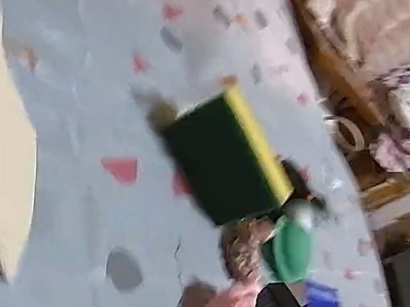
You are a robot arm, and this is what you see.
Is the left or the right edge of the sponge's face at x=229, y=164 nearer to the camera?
Right.

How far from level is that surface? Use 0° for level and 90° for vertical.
88°.

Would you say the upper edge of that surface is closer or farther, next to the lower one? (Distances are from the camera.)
Closer.

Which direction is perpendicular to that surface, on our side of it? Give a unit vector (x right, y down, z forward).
x=-0.41, y=0.29, z=-0.87

